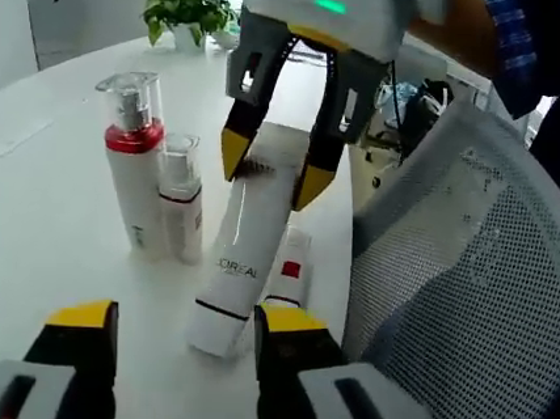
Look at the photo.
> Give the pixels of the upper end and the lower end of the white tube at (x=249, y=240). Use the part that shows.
(x=281, y=125) and (x=207, y=352)
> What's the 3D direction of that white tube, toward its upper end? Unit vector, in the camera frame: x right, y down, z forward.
[0.26, -0.93, 0.25]
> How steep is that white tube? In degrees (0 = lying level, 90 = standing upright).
35°.
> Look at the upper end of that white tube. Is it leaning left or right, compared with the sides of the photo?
Right.
